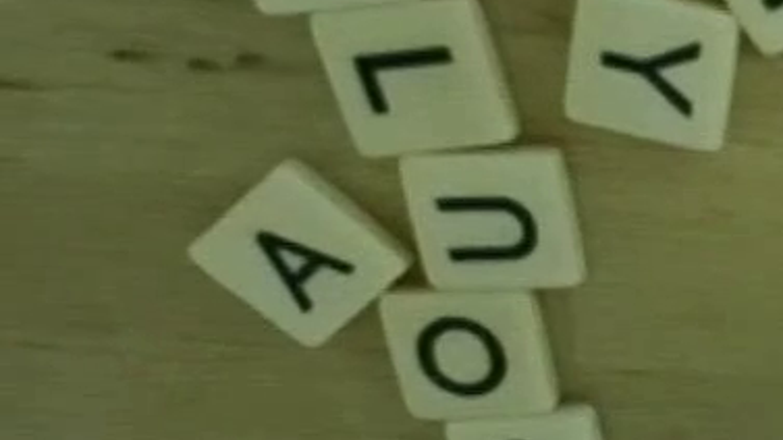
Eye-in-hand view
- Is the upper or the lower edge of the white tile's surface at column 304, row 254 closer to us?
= The upper edge
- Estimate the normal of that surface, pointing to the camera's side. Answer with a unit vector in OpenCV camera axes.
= (-0.39, 0.38, -0.84)
